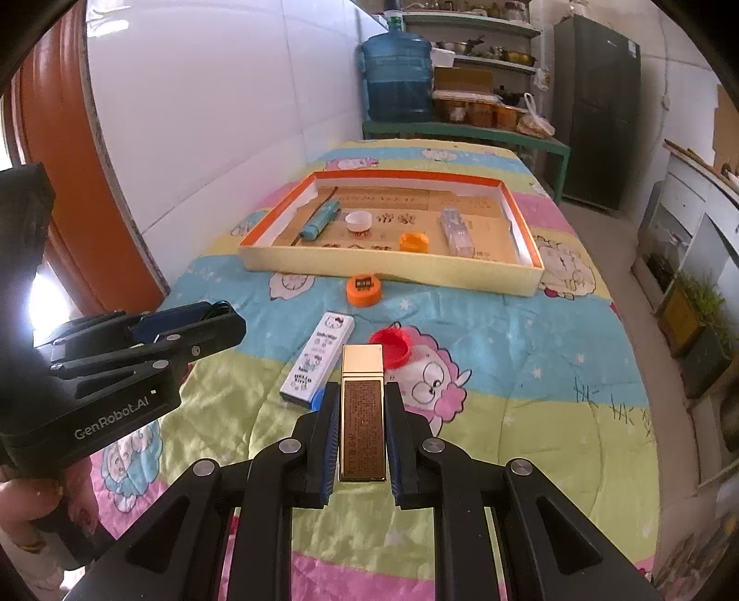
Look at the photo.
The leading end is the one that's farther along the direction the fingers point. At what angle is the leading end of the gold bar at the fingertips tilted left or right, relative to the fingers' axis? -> 1 deg right
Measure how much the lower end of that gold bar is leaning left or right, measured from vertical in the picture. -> 1 deg left
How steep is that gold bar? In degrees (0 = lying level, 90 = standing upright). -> 4 deg
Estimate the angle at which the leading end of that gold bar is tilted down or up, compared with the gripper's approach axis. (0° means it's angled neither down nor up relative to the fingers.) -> 36 deg up
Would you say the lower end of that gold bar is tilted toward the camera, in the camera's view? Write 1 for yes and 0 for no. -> 1
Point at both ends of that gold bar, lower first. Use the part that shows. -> (361, 481) and (364, 344)
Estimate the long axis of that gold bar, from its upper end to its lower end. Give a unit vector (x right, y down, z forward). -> x=0.00, y=0.74, z=-0.67
